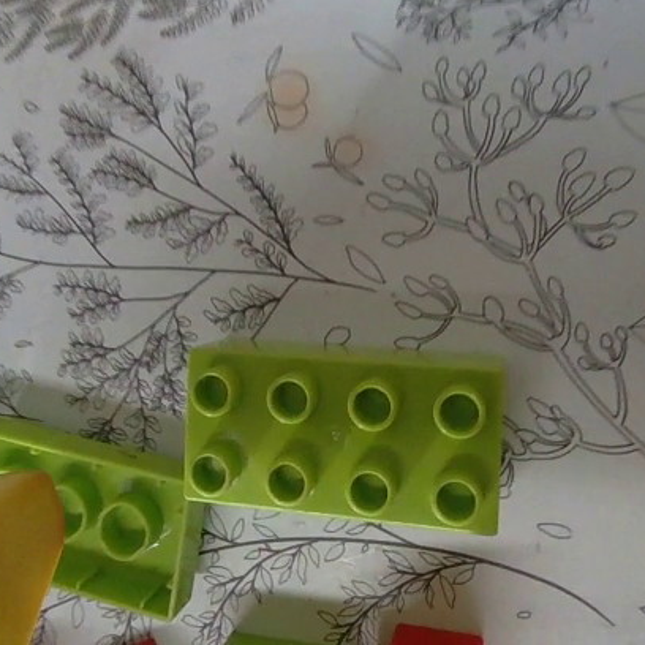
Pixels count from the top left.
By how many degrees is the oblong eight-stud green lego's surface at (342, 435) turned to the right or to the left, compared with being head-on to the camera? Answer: 14 degrees to the left
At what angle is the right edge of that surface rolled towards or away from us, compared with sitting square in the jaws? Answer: 12 degrees towards us
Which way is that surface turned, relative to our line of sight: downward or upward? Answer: downward
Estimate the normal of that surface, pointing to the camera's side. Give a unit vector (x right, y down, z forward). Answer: x=-0.27, y=0.08, z=-0.96
